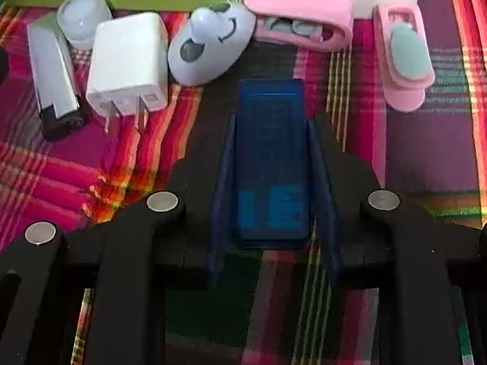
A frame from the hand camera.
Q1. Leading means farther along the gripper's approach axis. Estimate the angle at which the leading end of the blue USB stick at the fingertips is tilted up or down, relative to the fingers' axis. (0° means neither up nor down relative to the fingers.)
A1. 40 deg up

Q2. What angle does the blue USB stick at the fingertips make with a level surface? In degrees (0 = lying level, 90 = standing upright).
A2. 8 deg

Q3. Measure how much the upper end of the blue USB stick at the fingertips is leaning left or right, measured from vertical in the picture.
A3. 2 deg left

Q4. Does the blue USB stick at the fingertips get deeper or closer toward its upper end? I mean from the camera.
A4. Deeper

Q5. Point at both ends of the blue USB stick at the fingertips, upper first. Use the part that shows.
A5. (269,79) and (275,248)

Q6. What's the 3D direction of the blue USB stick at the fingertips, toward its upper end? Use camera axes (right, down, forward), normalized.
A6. [0.00, -0.98, 0.22]

